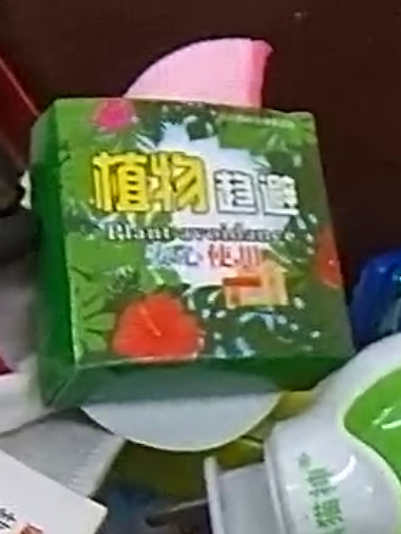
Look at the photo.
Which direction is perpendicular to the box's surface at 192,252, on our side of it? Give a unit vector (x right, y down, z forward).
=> [0.39, -0.42, -0.82]
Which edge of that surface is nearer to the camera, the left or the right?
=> left
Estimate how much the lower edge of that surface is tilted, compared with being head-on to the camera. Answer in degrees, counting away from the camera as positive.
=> -28
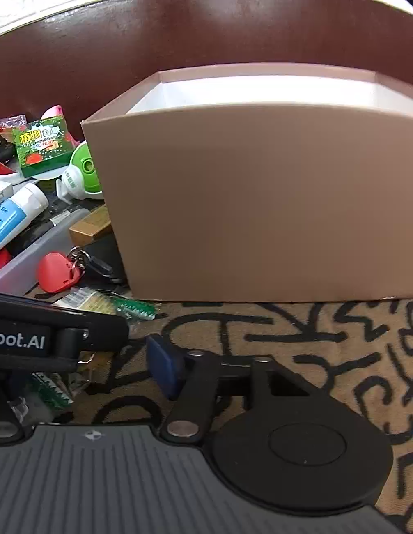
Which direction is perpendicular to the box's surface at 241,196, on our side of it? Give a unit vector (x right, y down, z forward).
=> [-0.05, 0.68, -0.74]
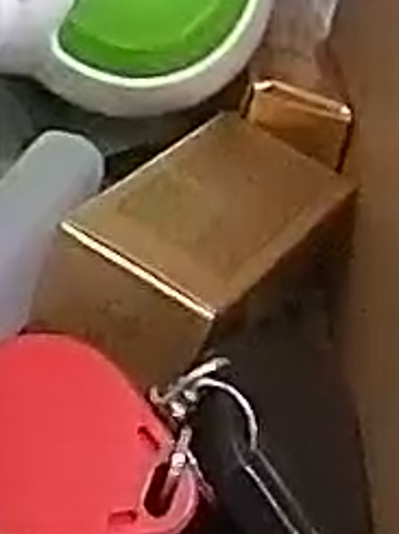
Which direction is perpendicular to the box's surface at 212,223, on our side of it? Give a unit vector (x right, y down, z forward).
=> [0.35, -0.83, -0.43]
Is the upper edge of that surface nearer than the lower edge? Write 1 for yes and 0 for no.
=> 0
